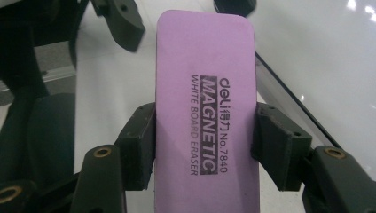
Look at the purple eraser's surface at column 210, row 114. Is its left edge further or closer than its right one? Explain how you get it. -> Normal (right, down, forward): [0.15, -0.04, -0.99]
Result: closer
